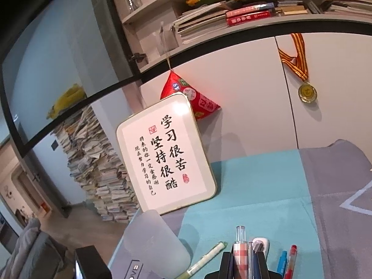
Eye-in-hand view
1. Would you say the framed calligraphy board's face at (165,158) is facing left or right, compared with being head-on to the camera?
left
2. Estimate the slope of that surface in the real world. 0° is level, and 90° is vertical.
64°
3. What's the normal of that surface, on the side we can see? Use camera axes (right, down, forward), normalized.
(-0.29, -0.05, -0.96)
